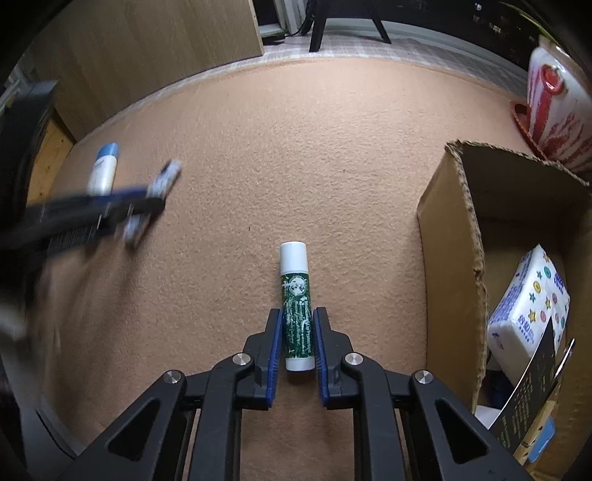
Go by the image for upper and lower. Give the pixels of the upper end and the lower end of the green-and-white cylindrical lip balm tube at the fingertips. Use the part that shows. 292,241 and 301,371
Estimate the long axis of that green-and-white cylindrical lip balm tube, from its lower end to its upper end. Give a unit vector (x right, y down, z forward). [-0.07, -0.91, 0.41]
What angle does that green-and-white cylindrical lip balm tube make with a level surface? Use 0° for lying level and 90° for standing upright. 2 deg.
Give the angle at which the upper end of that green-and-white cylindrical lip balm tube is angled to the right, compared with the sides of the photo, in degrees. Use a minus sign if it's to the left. -4
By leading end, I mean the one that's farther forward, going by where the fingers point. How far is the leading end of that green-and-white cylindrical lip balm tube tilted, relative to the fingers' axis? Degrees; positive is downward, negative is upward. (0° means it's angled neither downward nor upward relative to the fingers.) -55
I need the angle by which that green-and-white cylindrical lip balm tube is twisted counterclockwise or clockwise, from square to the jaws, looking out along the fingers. CCW by 5 deg.
